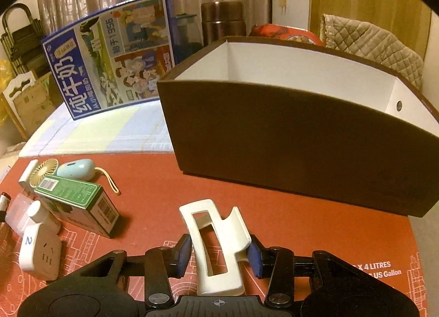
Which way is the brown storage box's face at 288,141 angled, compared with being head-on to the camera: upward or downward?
down
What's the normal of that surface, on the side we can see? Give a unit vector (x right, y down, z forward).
[-0.28, 0.68, -0.67]
